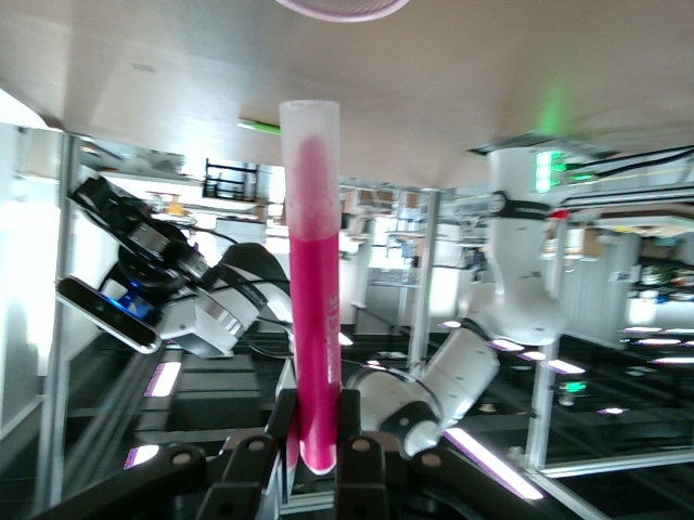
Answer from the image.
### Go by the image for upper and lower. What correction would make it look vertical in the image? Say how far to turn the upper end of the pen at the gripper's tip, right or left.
0 deg

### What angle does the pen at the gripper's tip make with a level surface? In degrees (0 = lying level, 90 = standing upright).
70 deg

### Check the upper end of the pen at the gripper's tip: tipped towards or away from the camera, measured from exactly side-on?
towards the camera

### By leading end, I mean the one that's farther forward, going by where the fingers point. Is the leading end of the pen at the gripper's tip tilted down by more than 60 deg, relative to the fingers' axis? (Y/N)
Y

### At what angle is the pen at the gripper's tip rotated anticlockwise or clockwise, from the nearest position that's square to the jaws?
2 deg clockwise

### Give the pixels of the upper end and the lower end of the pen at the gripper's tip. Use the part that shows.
(314, 100) and (318, 474)

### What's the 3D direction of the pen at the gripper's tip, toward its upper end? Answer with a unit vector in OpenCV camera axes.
x=0.02, y=-0.93, z=-0.37

